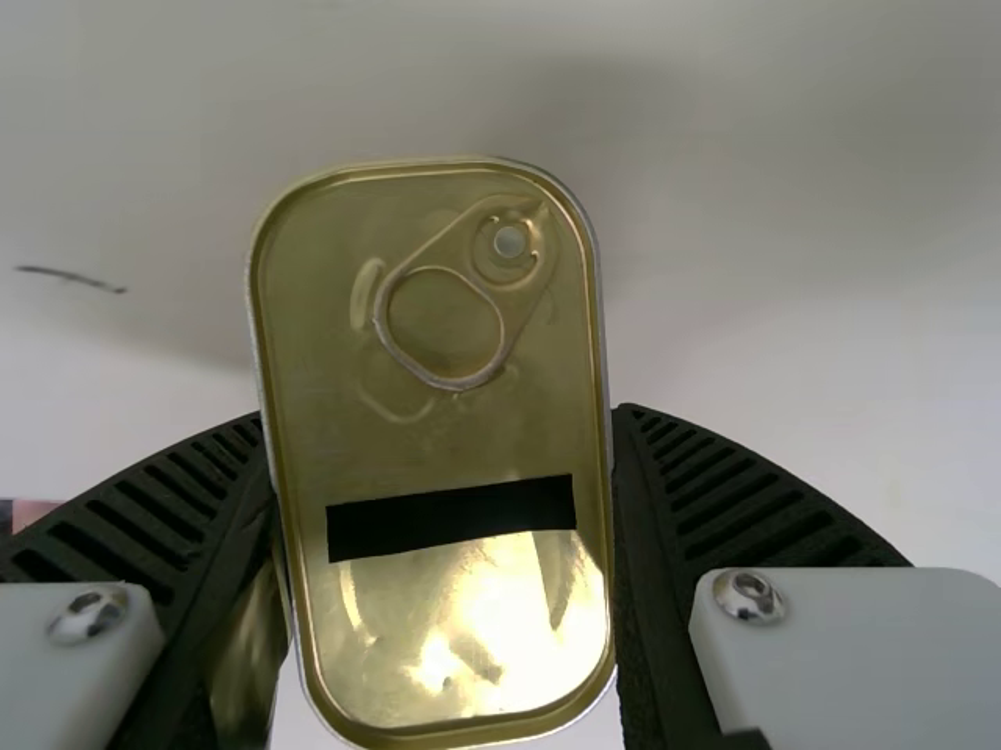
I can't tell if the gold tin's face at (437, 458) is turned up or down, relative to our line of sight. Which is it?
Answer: Down.
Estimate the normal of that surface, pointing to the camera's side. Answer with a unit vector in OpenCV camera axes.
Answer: (0.13, 0.08, -0.99)
